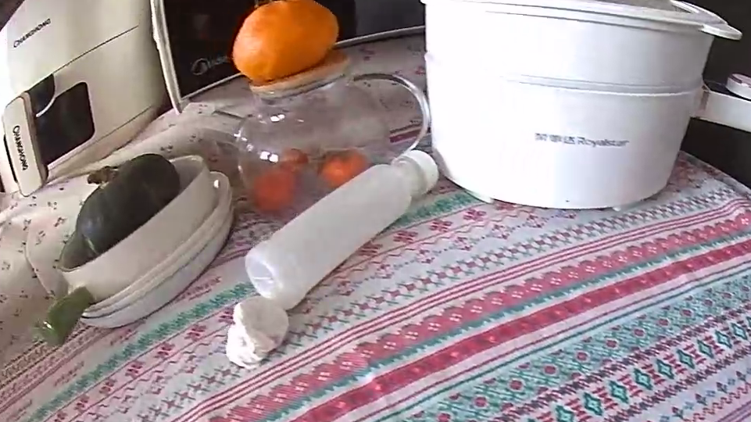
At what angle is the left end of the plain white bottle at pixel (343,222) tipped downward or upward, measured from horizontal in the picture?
Down by 38°
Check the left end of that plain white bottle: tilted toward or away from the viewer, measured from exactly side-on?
Toward
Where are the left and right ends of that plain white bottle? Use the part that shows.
(260,295) and (433,158)
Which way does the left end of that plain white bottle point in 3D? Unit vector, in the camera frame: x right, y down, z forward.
x=-0.64, y=0.49, z=-0.59
